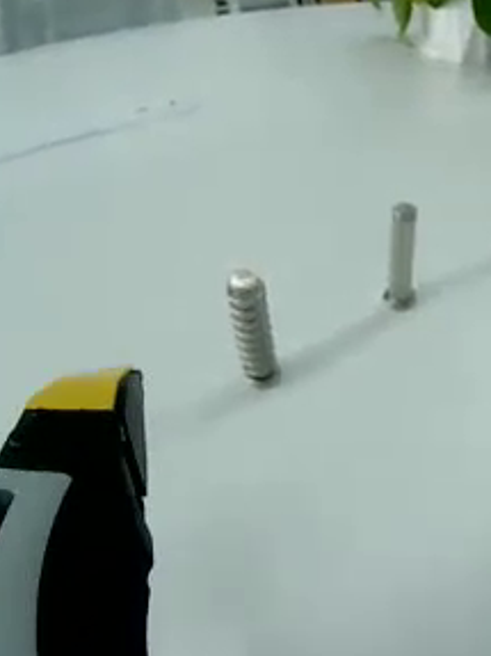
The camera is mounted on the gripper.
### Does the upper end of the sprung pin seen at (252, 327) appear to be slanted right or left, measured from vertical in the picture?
Left.

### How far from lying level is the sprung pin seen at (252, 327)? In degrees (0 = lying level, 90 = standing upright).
89 deg.

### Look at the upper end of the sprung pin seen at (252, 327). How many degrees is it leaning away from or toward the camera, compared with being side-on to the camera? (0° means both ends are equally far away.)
Toward the camera by 45 deg.

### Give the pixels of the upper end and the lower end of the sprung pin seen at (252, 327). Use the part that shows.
(242, 269) and (263, 385)

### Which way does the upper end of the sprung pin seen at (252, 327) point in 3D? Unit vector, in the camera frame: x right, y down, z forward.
(-0.12, -0.71, -0.70)

